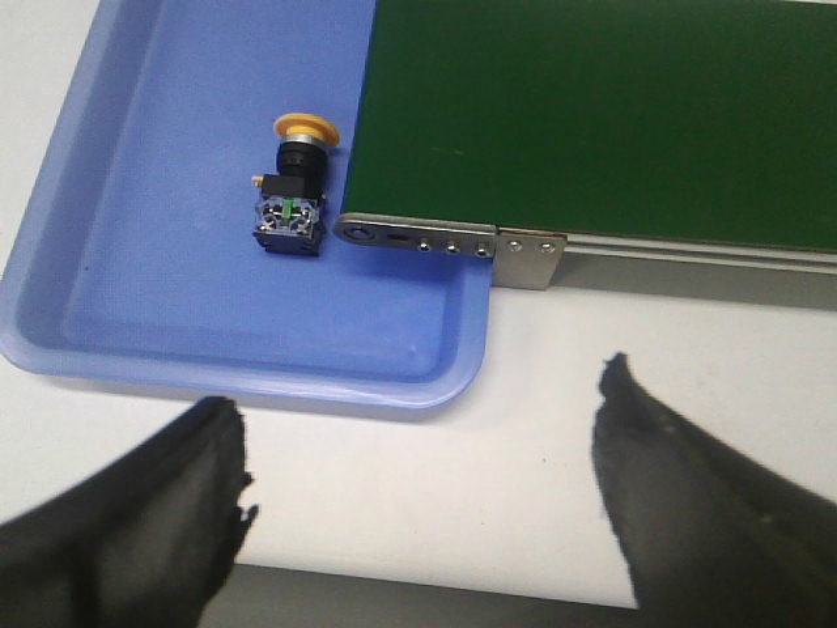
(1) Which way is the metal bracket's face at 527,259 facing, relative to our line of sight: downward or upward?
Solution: Down.
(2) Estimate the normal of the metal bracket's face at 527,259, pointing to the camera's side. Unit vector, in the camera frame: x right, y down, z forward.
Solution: (-0.08, 0.94, -0.34)
